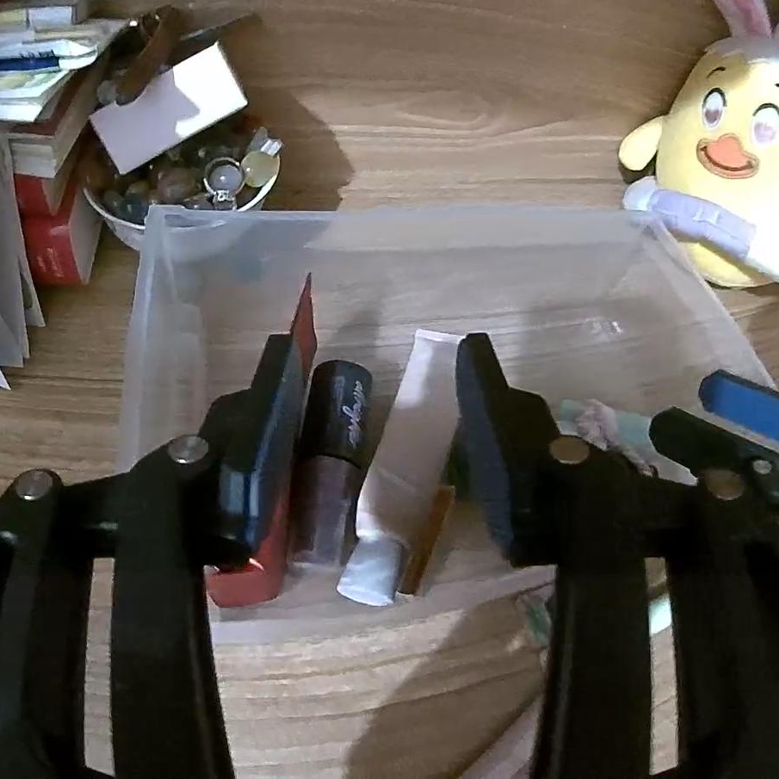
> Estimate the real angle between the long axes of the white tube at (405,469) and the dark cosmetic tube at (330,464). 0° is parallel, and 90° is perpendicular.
21 degrees
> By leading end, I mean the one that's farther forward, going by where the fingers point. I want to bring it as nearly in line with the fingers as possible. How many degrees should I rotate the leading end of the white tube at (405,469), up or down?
turn it down by 13 degrees
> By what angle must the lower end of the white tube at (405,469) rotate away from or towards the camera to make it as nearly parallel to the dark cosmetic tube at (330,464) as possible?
turn it away from the camera by 19 degrees
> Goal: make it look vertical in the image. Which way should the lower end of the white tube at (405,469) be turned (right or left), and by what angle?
turn it right by 17 degrees
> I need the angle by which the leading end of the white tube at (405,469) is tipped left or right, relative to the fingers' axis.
right by 16 degrees
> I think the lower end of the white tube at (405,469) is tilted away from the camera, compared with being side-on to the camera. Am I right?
no
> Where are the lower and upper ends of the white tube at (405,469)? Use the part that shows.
(362,603) and (443,332)
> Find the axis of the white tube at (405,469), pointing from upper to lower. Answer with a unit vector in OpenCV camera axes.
[-0.24, 0.70, -0.67]
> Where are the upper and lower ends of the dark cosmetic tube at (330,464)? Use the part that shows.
(346,360) and (315,566)
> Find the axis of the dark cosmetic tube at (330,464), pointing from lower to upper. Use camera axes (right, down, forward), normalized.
[0.09, -0.91, 0.40]
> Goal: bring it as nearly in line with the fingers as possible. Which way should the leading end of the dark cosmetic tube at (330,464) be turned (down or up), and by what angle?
turn it down by 32 degrees
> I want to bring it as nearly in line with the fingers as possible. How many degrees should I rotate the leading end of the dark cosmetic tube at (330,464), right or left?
turn it left by 7 degrees
